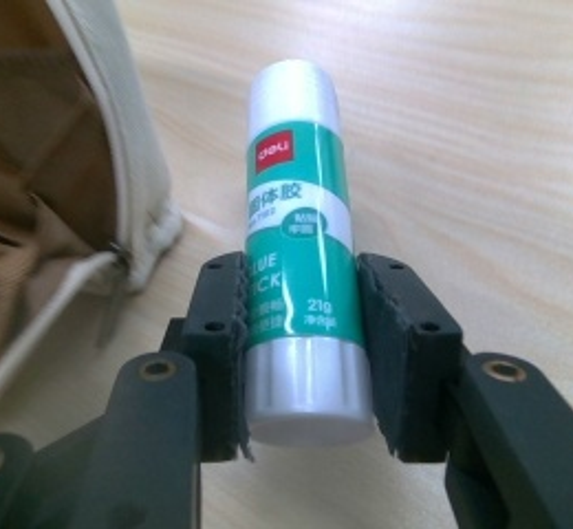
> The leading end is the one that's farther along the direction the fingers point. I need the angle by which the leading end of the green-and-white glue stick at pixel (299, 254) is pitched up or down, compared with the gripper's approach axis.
up by 40 degrees
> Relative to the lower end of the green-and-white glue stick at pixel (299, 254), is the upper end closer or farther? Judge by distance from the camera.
farther
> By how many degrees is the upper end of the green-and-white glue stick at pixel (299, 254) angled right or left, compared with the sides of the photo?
left by 4 degrees
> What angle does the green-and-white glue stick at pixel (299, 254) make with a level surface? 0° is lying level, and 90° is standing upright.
2 degrees
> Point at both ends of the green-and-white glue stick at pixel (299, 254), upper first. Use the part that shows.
(285, 61) and (313, 445)
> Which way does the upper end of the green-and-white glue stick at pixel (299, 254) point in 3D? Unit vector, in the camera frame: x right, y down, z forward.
[-0.05, -0.85, 0.53]
